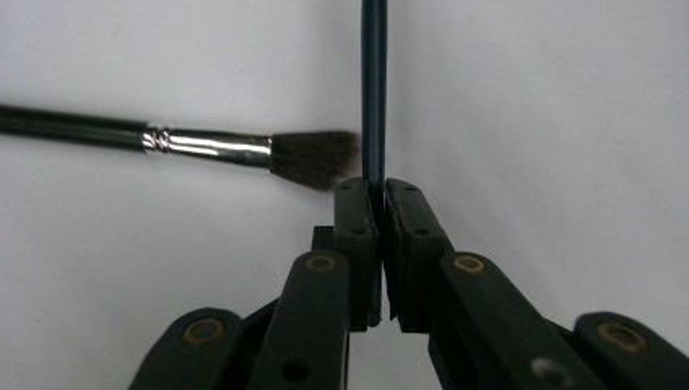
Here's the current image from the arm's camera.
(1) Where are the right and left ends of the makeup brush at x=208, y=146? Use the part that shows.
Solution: x=356, y=167 and x=0, y=116
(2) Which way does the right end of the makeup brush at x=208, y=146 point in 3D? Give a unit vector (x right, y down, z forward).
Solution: [0.99, 0.15, -0.02]
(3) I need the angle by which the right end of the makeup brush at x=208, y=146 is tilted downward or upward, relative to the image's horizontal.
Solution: down by 8°
